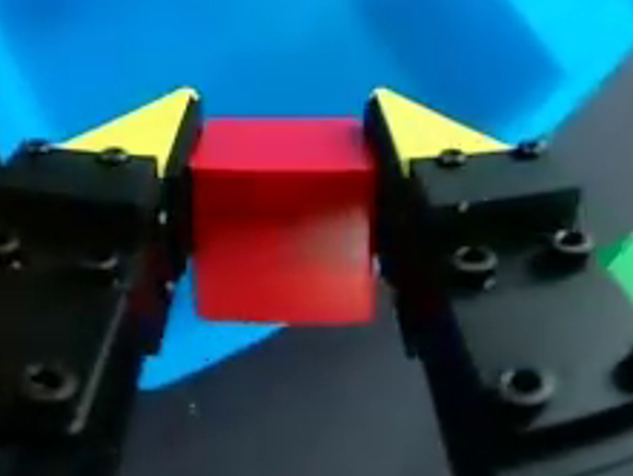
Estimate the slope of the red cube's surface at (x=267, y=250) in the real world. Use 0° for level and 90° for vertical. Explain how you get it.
Normal (right, down, forward): x=0.08, y=0.15, z=-0.99
Up: x=0.19, y=-0.09, z=-0.98
Result: 15 deg.
